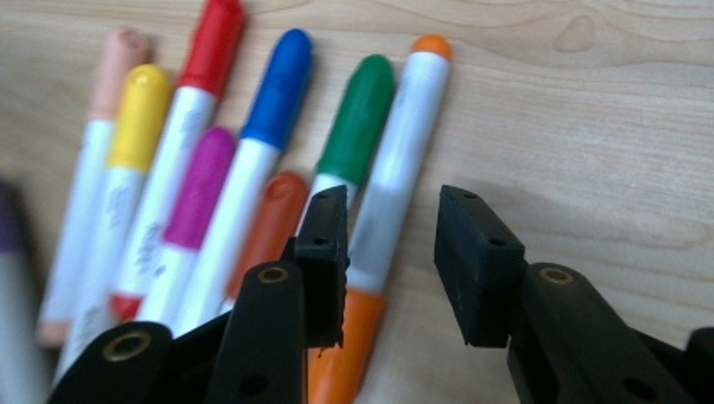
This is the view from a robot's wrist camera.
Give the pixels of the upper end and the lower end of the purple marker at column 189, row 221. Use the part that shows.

column 221, row 128 and column 154, row 324

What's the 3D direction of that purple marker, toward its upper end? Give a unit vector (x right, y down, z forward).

x=0.27, y=-0.95, z=0.13

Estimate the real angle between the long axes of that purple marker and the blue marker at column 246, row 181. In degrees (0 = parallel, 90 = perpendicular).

3 deg.

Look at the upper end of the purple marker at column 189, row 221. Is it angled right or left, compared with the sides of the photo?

Right.

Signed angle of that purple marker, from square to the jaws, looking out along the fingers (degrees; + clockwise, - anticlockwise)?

17

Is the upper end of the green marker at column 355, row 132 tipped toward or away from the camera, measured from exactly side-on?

Away.

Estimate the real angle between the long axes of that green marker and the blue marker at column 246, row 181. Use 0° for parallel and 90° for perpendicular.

2 deg.

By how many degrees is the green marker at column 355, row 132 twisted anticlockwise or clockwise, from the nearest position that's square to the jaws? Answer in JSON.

{"direction": "clockwise", "degrees": 22}

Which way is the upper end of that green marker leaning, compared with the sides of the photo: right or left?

Right.

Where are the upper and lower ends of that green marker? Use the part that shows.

column 384, row 56 and column 329, row 203

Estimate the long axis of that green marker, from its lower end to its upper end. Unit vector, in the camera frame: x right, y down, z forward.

x=0.34, y=-0.93, z=0.15

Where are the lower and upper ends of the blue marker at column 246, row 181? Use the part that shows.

column 186, row 338 and column 305, row 32

